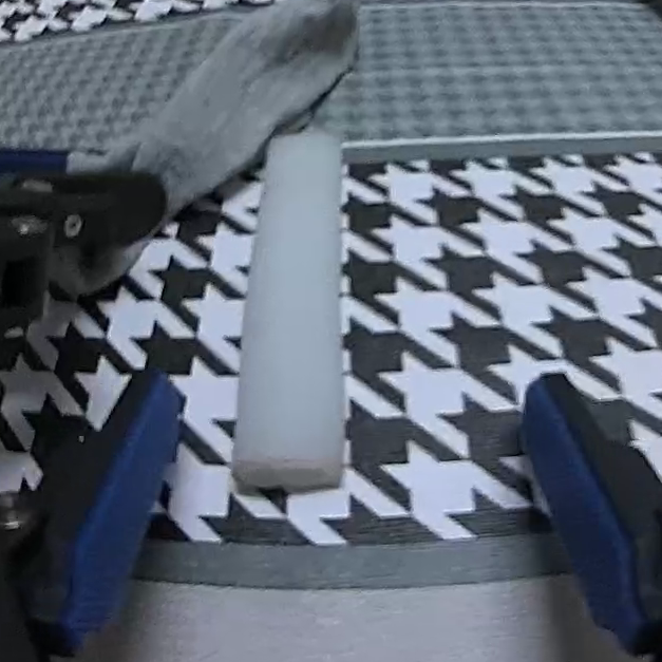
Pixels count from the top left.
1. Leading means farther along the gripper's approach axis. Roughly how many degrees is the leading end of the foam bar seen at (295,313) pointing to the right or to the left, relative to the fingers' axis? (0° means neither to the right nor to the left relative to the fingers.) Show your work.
Ends: upper (306,127); lower (287,498)
Axis, lower to upper (right, down, forward): x=0.00, y=-0.80, z=0.61
Fingers: x=0.02, y=-0.43, z=0.90
Result: 1° to the left
